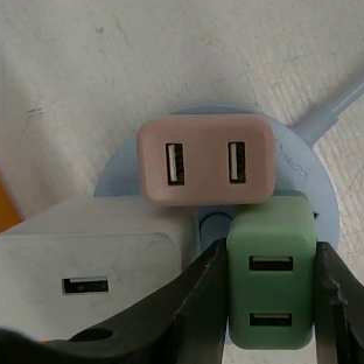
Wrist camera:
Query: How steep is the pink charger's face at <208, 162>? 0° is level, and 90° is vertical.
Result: 1°
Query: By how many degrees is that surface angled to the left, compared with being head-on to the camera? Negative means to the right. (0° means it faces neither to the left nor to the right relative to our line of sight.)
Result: 5
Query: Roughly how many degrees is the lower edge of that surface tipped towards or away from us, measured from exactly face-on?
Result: 4° away from us
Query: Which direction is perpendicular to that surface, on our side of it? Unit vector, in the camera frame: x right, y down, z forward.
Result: [-0.13, 0.12, -0.98]
